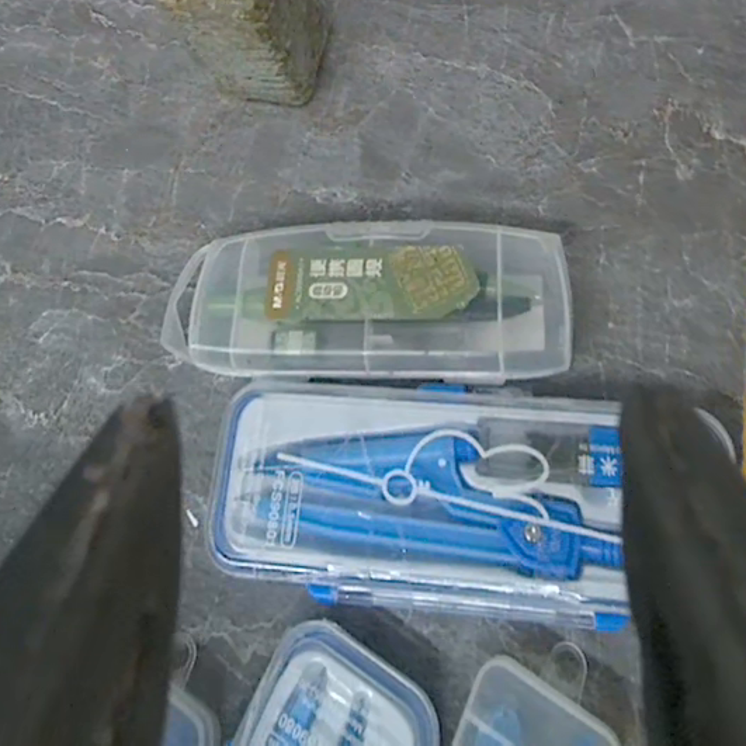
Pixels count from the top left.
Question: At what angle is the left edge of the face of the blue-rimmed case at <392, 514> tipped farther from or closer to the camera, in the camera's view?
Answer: farther from the camera by 9°

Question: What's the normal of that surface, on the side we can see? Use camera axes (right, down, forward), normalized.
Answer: [-0.18, -0.19, -0.97]

